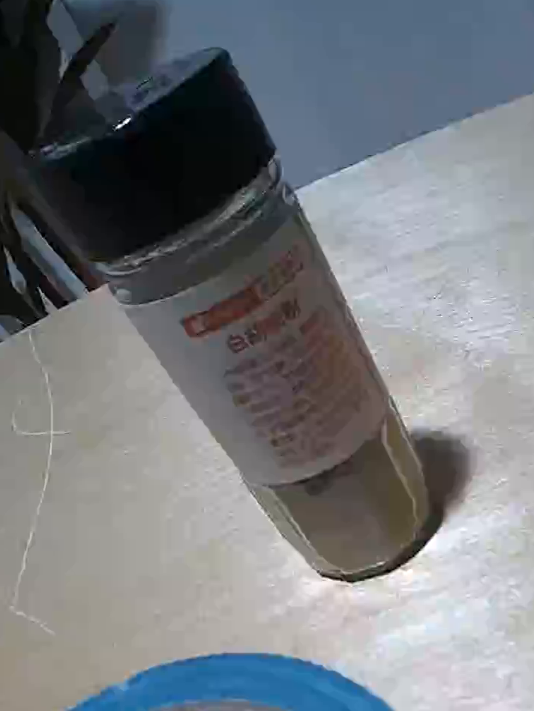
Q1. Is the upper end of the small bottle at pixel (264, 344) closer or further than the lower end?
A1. closer

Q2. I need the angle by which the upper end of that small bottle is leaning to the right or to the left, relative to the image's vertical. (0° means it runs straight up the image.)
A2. left by 29 deg

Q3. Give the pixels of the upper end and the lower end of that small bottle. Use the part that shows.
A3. (120, 87) and (390, 568)

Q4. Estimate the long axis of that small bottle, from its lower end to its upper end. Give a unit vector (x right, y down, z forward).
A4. [-0.44, -0.77, -0.46]

